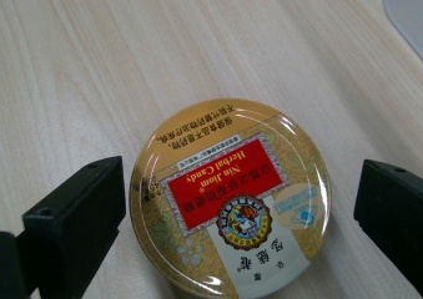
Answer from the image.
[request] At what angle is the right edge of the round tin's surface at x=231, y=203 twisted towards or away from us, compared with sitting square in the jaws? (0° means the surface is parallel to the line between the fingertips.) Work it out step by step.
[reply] Normal (right, down, forward): x=-0.03, y=-0.26, z=-0.96
Line between the fingertips: x=1.00, y=0.01, z=0.00
Result: 2 deg towards us
